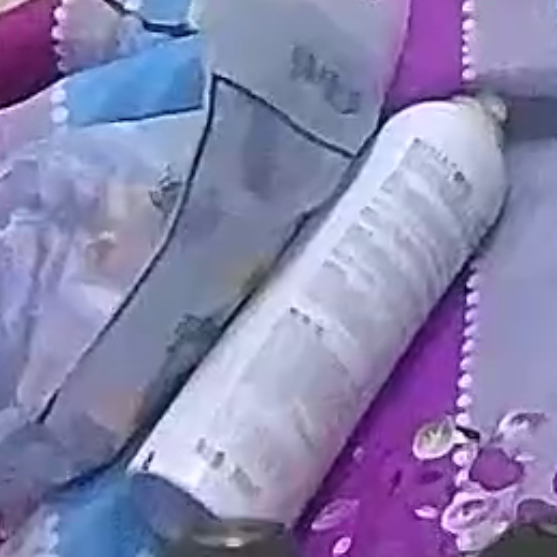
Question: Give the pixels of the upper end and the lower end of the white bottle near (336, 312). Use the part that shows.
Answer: (491, 101) and (195, 528)

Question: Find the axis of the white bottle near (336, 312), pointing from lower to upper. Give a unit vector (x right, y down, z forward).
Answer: x=0.55, y=-0.66, z=0.51

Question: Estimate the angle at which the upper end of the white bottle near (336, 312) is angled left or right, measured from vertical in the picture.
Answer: Right by 35°.

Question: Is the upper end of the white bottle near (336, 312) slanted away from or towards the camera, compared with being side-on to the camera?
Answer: Away.

